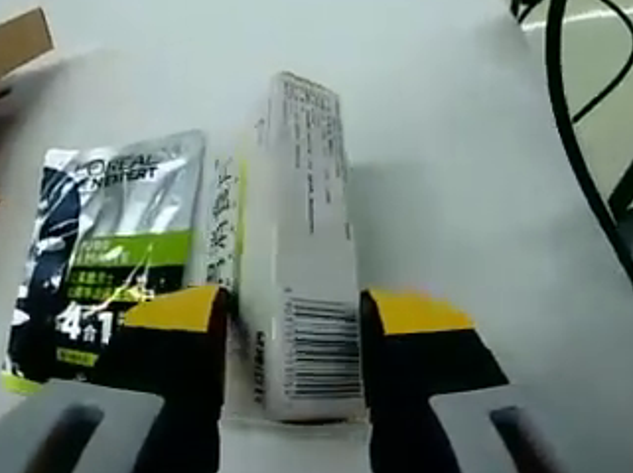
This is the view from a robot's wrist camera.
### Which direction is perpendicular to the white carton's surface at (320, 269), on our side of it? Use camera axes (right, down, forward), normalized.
(0.44, -0.40, -0.80)

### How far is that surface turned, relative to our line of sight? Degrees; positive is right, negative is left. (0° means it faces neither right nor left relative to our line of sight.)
29

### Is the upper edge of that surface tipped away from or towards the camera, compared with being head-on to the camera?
Away.

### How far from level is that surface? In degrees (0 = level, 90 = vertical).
41°.

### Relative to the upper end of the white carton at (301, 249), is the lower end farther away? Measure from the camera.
Nope.

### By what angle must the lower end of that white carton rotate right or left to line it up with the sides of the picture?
Turn it 1° left.

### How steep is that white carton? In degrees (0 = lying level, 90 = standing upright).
2°.

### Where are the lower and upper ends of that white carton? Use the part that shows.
(305, 422) and (296, 72)

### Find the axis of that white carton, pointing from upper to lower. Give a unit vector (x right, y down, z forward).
(0.05, 0.90, -0.43)

